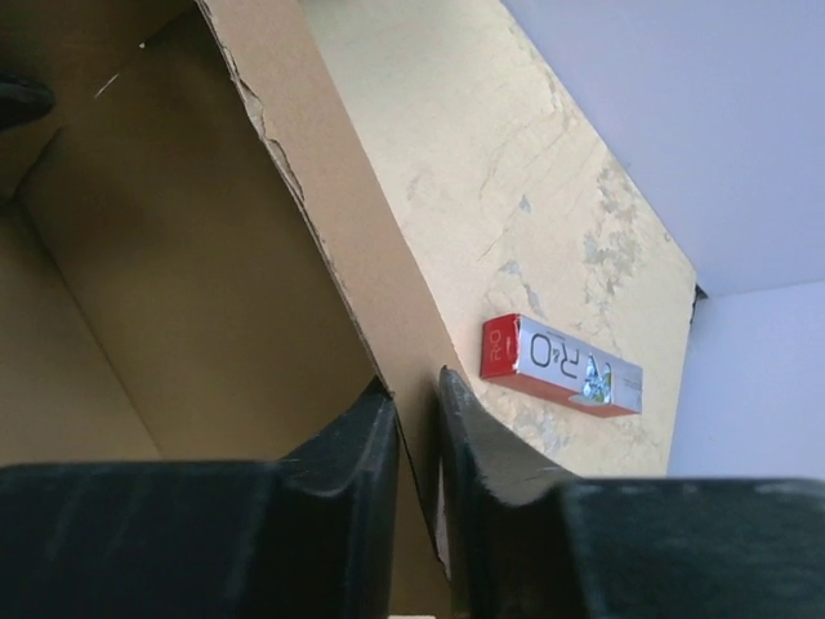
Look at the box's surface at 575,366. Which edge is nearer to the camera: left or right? left
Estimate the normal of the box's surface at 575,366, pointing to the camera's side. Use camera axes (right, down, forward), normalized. [0.60, -0.14, -0.79]
